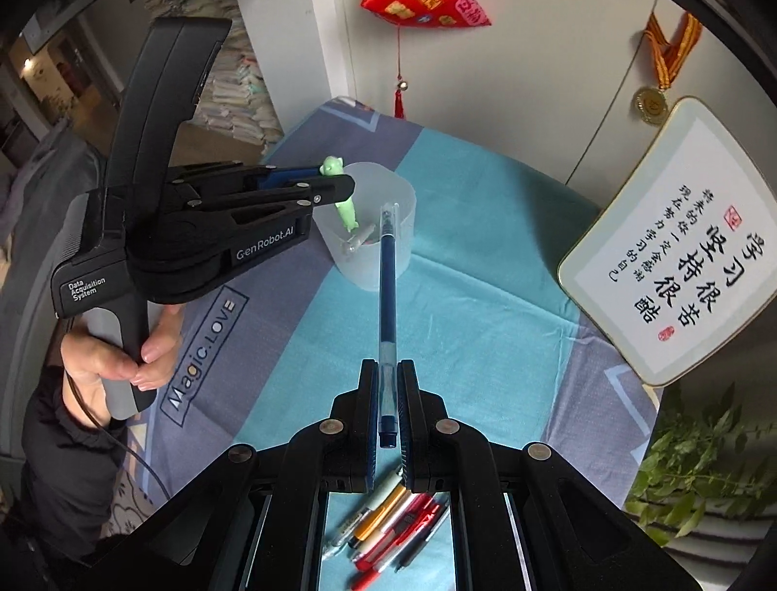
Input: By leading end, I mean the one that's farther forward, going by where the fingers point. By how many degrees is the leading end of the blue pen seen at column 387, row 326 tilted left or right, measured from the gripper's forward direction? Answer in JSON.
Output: {"direction": "none", "degrees": 0}
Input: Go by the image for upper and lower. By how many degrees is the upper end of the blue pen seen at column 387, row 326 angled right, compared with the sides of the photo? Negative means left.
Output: -1
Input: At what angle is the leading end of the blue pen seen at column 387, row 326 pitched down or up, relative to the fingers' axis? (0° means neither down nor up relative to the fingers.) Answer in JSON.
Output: {"direction": "up", "degrees": 36}
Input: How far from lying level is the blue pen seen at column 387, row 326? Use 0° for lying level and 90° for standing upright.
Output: 18°
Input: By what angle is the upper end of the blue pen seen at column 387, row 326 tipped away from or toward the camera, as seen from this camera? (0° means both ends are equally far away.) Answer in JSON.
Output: {"direction": "away", "degrees": 39}
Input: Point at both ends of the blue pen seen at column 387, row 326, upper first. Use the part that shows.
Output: column 386, row 203 and column 389, row 448
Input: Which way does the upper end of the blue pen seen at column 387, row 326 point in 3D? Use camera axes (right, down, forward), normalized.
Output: (-0.01, -0.79, 0.61)
